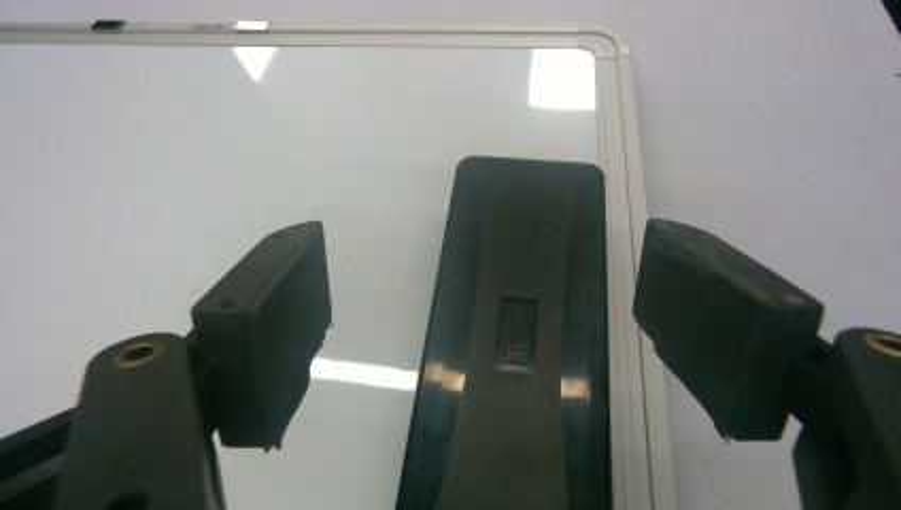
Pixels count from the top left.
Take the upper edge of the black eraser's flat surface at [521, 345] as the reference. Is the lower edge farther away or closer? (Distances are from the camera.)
closer

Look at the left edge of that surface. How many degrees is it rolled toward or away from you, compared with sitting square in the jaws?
5 degrees away

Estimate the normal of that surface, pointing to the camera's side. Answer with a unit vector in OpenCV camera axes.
(-0.07, -0.49, -0.87)

